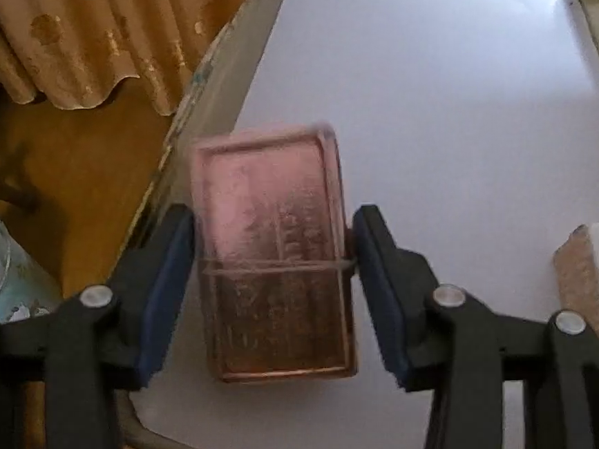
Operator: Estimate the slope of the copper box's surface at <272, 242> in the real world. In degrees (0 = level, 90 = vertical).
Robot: 31 degrees
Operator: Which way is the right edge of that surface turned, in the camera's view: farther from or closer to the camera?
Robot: Closer
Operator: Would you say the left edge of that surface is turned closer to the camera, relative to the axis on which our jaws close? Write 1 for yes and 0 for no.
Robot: 0
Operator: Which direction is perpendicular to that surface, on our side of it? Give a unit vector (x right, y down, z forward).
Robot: [-0.11, 0.08, -0.99]
